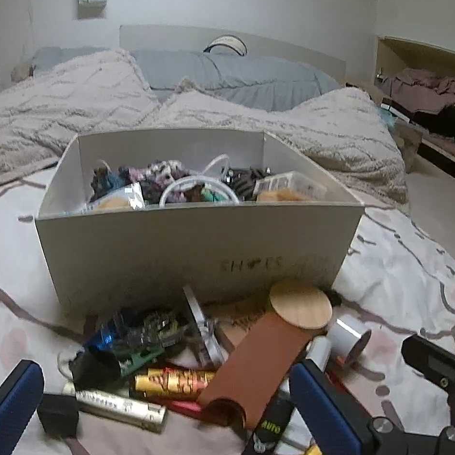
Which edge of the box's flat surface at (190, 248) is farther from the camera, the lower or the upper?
lower
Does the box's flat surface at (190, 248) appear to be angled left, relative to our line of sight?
no
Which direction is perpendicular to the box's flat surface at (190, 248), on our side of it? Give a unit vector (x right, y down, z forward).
(0.29, 0.52, -0.80)
